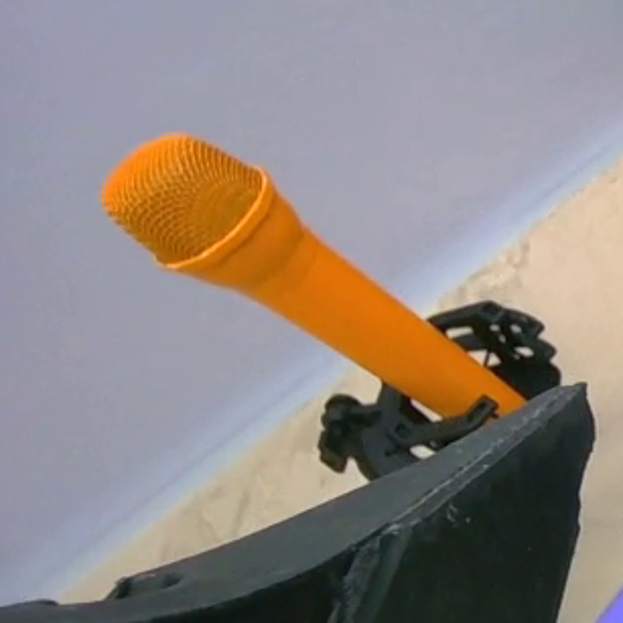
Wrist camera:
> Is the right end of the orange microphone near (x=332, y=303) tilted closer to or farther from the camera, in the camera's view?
farther from the camera
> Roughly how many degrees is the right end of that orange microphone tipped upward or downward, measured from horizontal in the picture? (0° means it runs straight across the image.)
downward by 34°
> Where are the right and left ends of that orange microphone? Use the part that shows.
(x=508, y=421) and (x=122, y=162)
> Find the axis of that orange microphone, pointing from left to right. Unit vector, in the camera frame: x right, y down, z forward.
[0.68, 0.52, 0.52]
